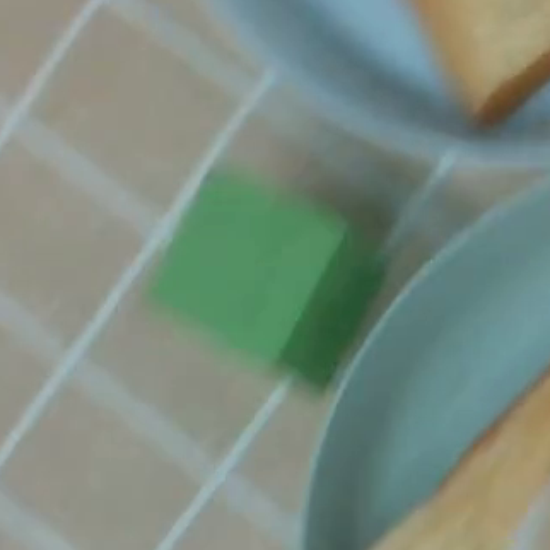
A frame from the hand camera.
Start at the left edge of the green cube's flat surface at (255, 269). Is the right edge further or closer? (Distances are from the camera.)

closer

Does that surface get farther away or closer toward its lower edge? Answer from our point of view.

closer

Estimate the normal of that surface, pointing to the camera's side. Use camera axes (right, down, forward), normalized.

(-0.32, -0.24, -0.92)

